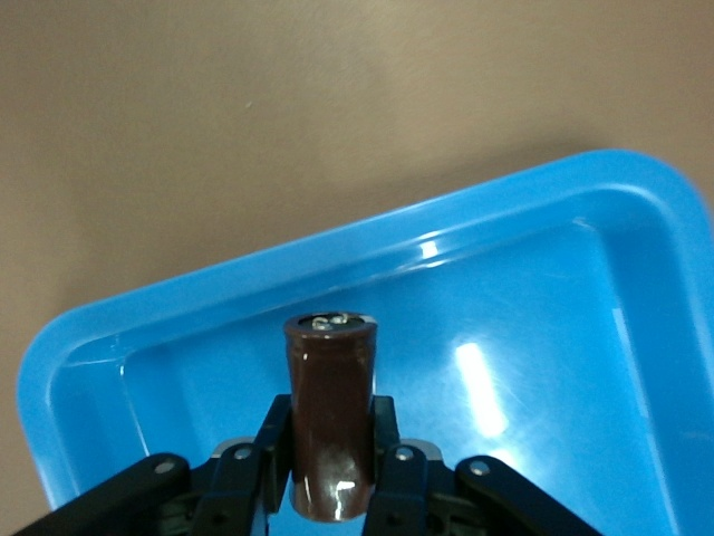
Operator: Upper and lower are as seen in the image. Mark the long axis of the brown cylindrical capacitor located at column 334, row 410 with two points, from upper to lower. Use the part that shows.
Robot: column 332, row 313 and column 336, row 521
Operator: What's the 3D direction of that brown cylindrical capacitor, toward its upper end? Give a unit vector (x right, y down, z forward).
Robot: x=-0.01, y=-1.00, z=-0.08
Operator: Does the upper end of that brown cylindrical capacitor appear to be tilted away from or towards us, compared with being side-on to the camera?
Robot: towards us
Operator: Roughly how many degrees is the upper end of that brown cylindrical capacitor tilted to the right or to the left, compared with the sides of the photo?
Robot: 1° to the left
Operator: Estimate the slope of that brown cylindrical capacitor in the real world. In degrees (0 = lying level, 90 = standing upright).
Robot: 2°
